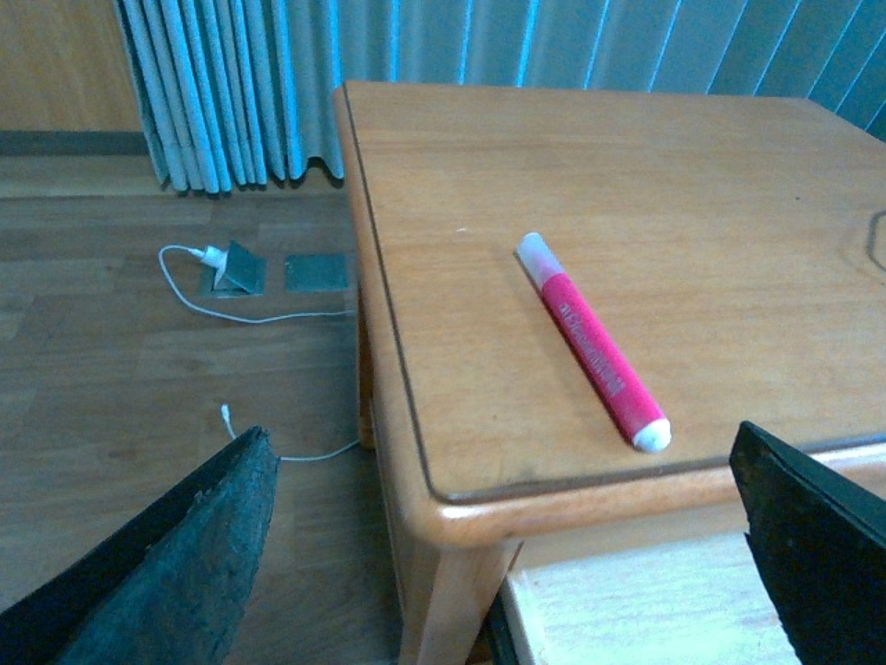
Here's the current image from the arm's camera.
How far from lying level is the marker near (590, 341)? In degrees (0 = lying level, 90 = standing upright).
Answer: 0 degrees.
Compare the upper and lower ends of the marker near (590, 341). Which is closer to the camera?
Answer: The lower end.
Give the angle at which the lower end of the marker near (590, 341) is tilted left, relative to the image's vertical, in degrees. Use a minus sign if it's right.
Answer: -32
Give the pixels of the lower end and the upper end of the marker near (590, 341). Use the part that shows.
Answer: (659, 450) and (523, 237)
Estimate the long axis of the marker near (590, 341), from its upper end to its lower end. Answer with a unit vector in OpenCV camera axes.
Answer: x=0.25, y=0.67, z=-0.70
